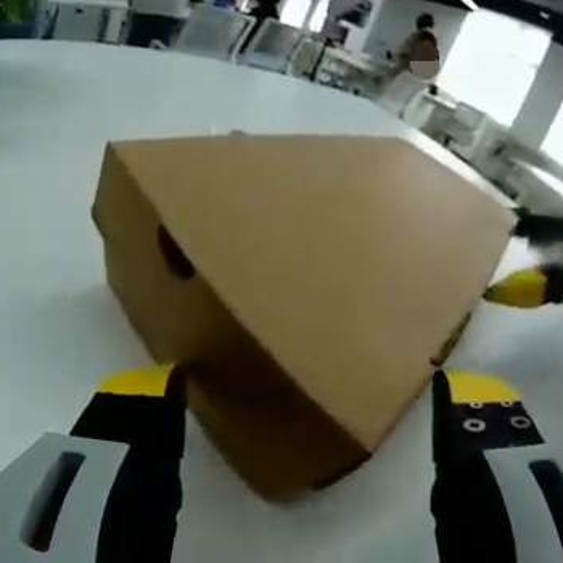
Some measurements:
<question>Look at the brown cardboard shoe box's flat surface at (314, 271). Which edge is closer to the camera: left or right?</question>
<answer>Left</answer>
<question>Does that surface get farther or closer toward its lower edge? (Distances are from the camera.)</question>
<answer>Closer</answer>
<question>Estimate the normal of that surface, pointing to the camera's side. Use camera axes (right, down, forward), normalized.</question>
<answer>[0.30, -0.68, -0.67]</answer>
